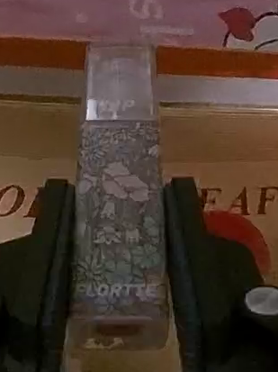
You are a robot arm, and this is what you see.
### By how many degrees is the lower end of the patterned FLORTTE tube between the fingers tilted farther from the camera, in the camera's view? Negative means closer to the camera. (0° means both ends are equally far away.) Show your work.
Ends: lower x=120, y=349; upper x=124, y=42
Axis, upper to lower (right, down, forward): (0.01, 0.85, -0.52)
Result: -33

